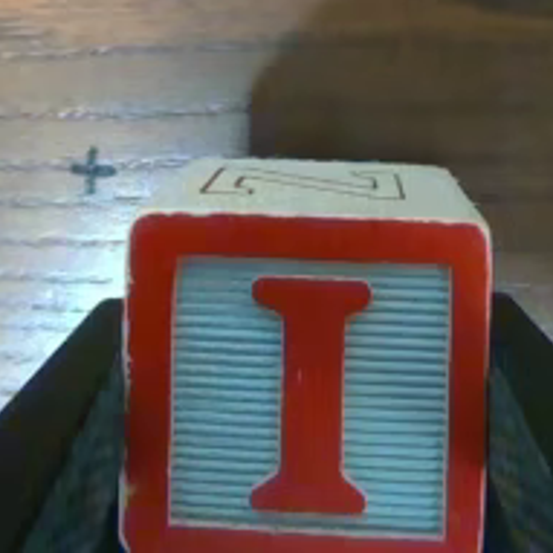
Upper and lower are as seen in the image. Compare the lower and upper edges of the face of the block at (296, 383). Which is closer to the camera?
Upper

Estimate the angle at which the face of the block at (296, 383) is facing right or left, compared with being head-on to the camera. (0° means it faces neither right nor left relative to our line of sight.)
3 degrees left

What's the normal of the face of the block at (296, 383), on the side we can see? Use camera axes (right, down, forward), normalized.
(-0.08, 0.27, -0.96)

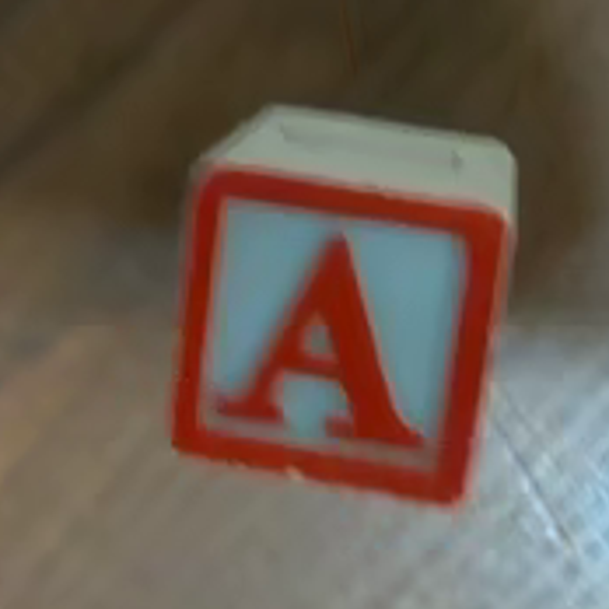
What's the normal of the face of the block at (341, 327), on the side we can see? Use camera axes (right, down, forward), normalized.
(-0.17, 0.32, -0.93)

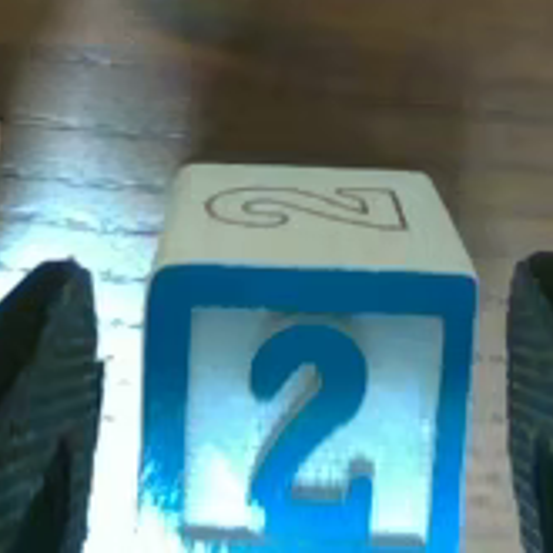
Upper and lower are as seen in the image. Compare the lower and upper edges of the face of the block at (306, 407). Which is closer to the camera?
Upper

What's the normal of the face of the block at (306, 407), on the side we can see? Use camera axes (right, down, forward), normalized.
(0.06, 0.29, -0.95)

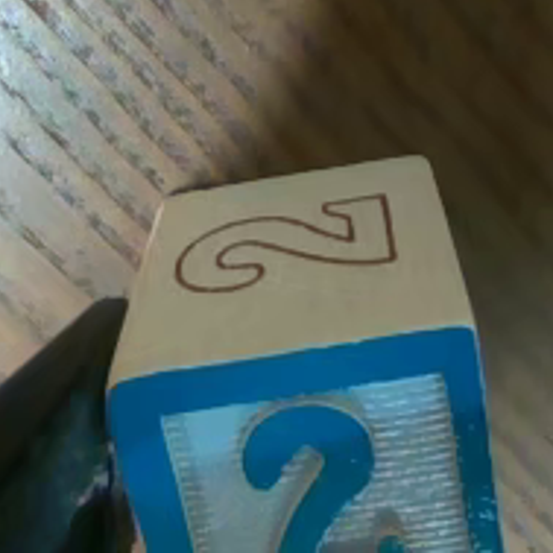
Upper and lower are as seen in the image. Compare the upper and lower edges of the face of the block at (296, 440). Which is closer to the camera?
Upper

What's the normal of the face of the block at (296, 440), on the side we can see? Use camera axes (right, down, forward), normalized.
(-0.04, 0.47, -0.88)

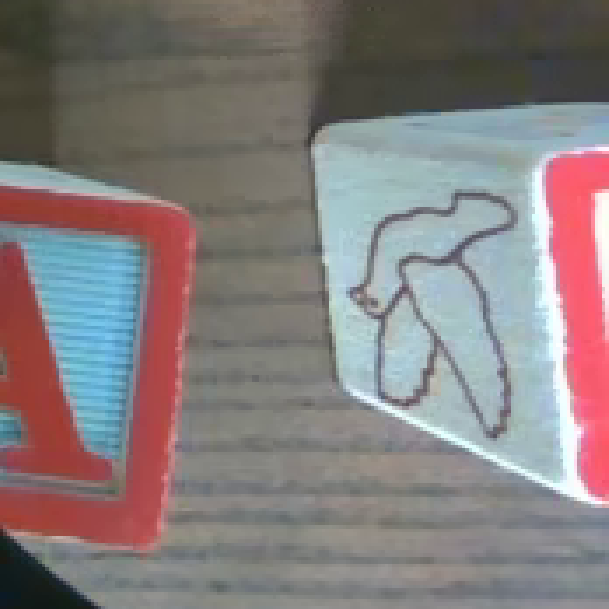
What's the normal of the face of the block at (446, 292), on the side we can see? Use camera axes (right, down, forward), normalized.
(-0.86, 0.13, -0.49)

